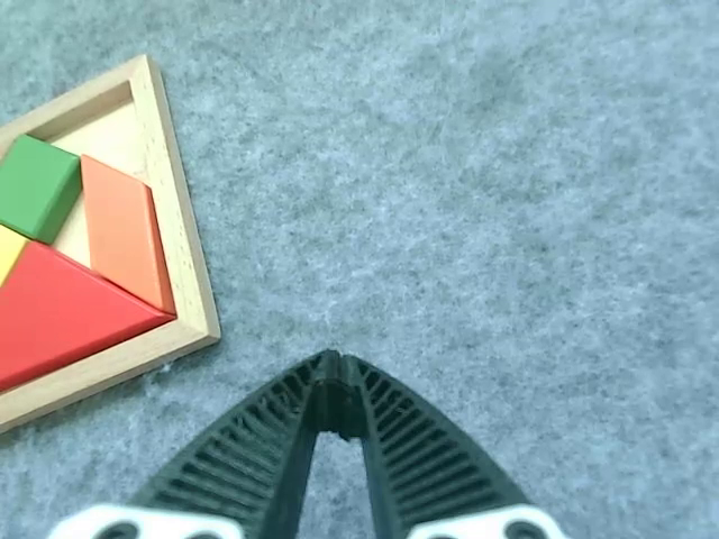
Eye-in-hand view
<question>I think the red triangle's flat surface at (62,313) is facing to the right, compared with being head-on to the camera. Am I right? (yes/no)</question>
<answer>No</answer>
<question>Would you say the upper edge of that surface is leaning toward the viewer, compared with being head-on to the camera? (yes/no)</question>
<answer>No</answer>
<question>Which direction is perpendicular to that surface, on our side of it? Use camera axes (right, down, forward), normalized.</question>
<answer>[-0.28, -0.26, -0.92]</answer>
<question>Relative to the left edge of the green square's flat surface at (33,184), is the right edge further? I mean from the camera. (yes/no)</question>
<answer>No</answer>
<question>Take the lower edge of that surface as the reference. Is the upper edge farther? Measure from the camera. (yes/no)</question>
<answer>Yes</answer>
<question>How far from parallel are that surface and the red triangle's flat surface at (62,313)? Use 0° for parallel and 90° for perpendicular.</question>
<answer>2°</answer>
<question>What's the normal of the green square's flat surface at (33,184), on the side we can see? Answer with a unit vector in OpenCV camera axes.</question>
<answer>[-0.26, -0.26, -0.93]</answer>
